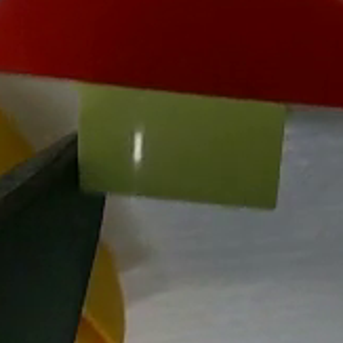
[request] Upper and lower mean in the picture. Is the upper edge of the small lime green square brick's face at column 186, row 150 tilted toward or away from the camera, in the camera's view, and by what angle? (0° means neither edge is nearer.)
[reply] toward the camera by 26°
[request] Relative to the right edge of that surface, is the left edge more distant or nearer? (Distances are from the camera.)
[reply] more distant
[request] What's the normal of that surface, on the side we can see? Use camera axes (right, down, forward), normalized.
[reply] [-0.15, 0.45, -0.88]
